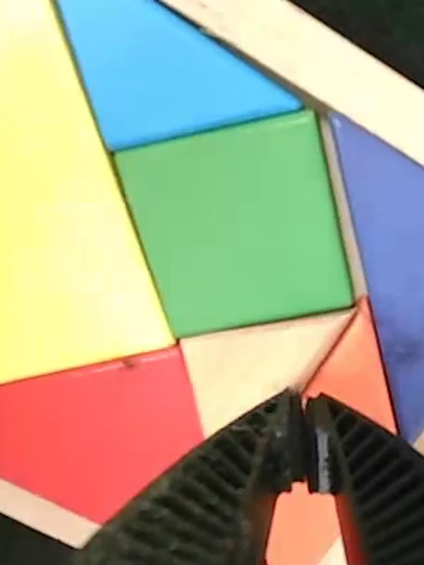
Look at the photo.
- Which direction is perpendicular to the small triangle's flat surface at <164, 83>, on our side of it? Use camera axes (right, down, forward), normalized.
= x=-0.22, y=0.29, z=-0.93
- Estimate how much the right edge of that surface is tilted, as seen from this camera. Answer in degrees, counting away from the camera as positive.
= -16
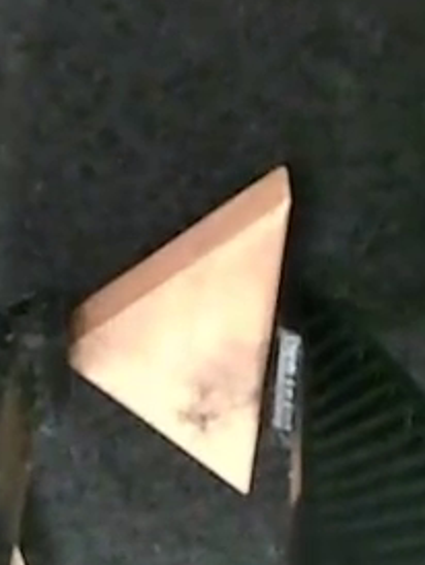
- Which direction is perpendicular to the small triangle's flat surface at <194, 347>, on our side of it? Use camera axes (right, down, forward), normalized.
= x=0.01, y=0.66, z=-0.75
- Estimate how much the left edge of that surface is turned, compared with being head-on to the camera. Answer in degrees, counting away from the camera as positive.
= 1
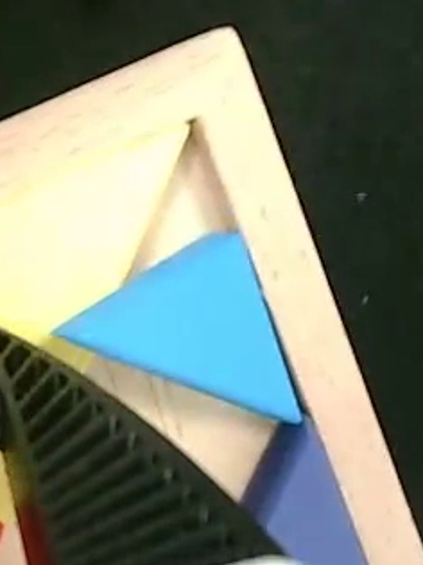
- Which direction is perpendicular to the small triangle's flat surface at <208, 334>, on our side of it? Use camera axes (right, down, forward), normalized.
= x=0.38, y=0.19, z=-0.91
